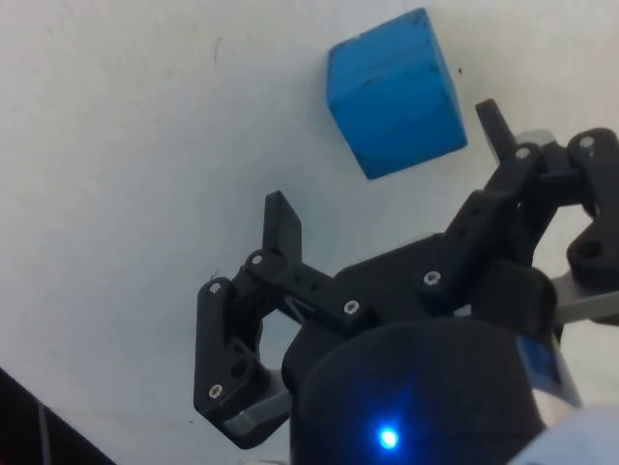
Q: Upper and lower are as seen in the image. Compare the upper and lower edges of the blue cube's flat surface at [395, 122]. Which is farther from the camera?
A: Lower.
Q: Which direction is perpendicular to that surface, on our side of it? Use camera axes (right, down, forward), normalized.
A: (-0.06, 0.68, -0.73)
